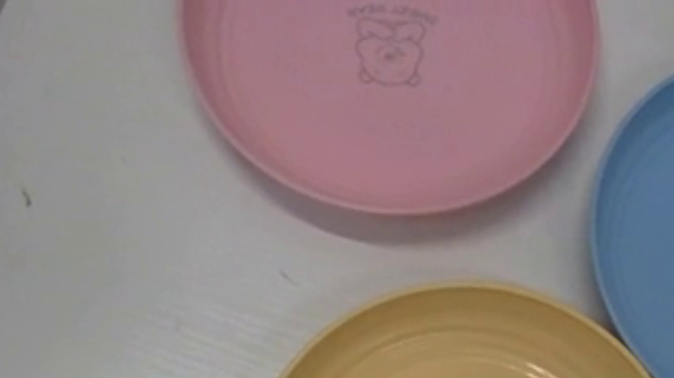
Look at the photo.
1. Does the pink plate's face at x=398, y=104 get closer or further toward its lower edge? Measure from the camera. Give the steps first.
Normal (right, down, forward): (-0.02, -0.49, -0.87)
Result: Closer.
